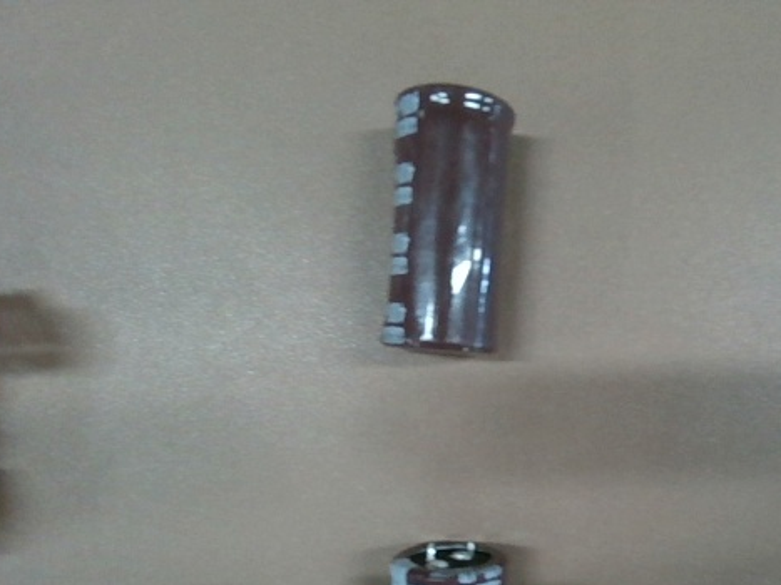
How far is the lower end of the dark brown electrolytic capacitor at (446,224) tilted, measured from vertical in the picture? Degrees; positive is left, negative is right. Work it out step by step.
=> Ends: lower (434,350); upper (460,85)
Result: 6
